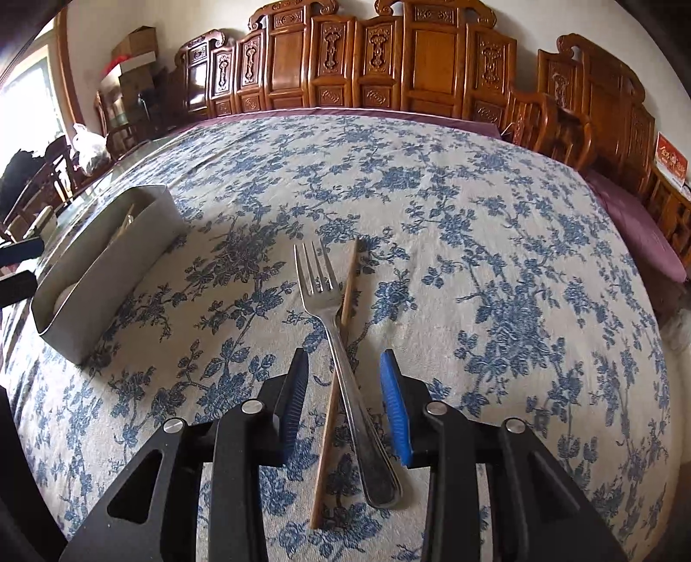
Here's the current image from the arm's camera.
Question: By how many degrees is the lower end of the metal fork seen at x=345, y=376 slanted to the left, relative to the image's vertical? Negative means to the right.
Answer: -18

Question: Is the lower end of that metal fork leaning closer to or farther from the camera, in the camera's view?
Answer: closer

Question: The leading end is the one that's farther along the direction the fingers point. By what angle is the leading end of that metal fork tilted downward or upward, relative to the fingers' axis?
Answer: 36° up

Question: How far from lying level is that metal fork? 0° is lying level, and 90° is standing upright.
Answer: 0°

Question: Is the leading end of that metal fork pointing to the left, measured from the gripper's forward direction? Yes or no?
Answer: yes

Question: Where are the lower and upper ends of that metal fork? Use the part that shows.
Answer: x=389, y=507 and x=305, y=242

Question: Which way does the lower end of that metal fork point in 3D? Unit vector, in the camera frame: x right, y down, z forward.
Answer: (0.28, 0.72, -0.64)

